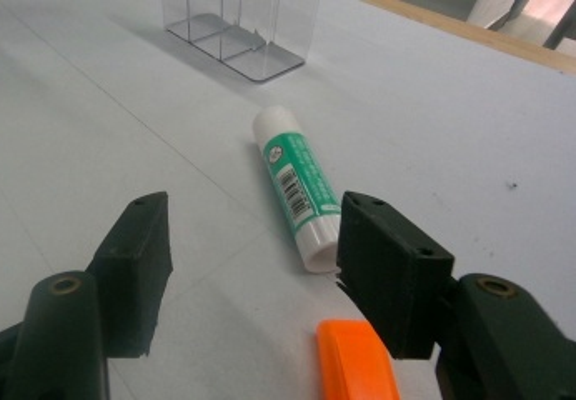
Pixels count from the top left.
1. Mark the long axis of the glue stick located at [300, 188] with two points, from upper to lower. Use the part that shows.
[268, 107] and [333, 271]
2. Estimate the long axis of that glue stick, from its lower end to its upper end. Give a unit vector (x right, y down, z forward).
(-0.27, -0.76, 0.59)
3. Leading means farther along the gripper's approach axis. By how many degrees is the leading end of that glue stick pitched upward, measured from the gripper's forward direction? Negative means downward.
32
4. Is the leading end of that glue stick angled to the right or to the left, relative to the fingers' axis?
left
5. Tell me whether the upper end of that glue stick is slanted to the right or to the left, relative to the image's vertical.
left
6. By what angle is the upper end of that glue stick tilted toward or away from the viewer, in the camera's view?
40° away
